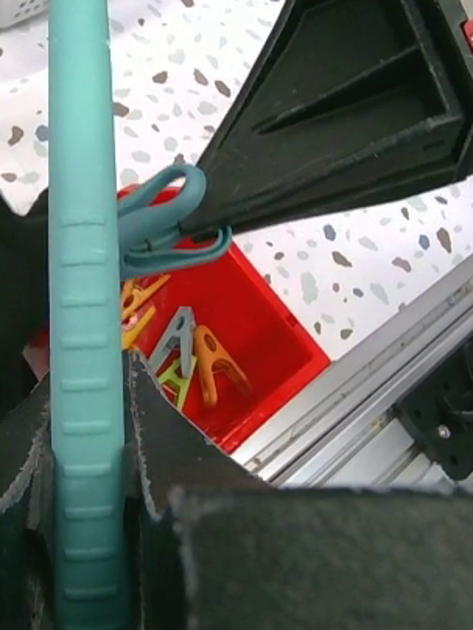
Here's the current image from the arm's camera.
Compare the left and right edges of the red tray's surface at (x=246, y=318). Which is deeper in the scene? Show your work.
Normal (right, down, forward): [-0.65, 0.46, -0.60]
Result: The left edge
